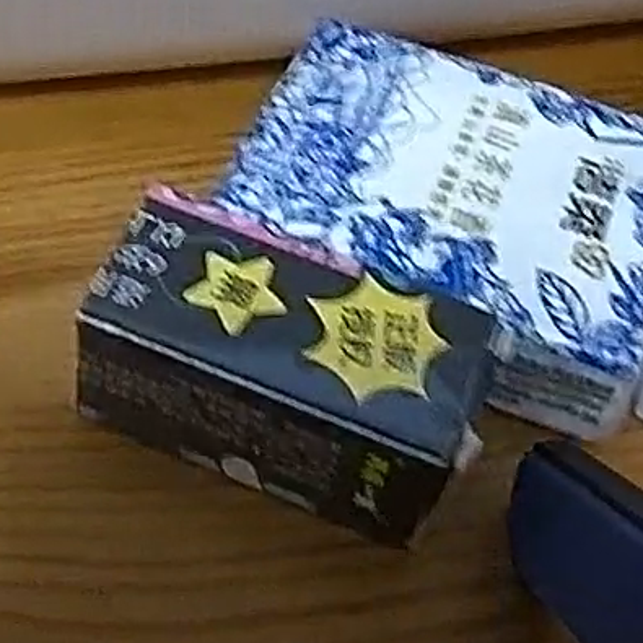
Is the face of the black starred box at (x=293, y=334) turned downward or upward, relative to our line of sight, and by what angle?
up by 32°
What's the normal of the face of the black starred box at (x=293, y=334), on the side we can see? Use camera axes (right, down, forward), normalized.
[0.11, -0.54, -0.83]
